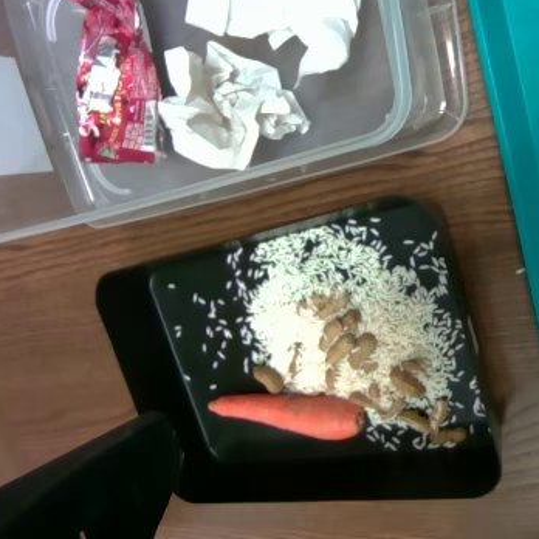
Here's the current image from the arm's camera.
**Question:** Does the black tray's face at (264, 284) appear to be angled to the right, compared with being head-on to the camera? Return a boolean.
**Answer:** False

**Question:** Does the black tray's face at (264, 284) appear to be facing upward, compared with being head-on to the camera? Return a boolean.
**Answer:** False

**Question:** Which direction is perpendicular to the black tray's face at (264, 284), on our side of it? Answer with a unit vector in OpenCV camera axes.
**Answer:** [-0.57, 0.24, -0.78]

